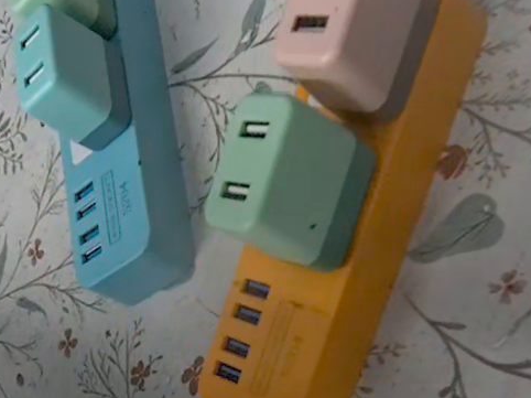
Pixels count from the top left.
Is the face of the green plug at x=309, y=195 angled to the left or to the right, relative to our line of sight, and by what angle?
45° to the right.
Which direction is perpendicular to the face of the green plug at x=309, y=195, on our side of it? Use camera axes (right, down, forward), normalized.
x=0.67, y=0.12, z=-0.74
